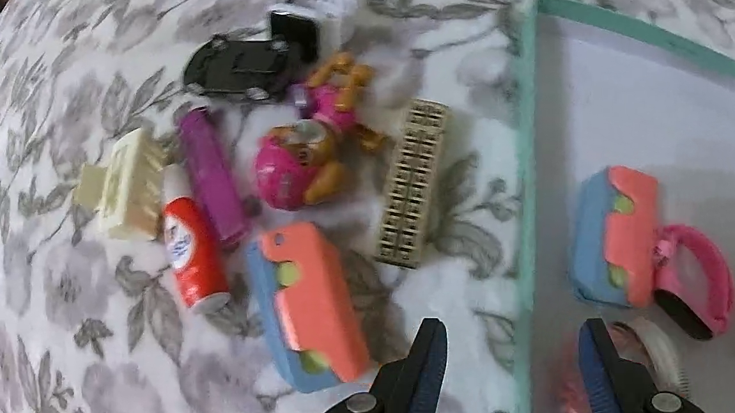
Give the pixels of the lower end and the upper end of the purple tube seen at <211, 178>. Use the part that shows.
<238, 244> and <190, 110>
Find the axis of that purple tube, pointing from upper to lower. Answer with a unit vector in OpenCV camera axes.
[0.50, 0.81, -0.31]
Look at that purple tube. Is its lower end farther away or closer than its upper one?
closer
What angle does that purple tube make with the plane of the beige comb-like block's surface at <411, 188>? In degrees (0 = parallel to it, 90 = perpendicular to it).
1°
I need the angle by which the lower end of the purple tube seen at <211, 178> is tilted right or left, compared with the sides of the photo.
right by 20°
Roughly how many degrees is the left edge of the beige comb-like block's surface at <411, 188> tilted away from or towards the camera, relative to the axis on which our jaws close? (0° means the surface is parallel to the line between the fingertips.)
towards the camera by 15°
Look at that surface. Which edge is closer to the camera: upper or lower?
the lower edge
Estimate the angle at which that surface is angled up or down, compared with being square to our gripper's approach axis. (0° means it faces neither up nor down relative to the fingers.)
up by 30°
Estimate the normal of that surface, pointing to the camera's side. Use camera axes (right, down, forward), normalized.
[-0.08, -0.30, -0.95]
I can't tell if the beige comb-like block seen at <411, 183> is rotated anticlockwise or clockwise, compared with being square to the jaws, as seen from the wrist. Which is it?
clockwise
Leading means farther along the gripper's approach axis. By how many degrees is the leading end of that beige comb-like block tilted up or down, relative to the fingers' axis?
up by 58°
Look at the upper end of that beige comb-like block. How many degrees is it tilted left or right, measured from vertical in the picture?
right by 13°
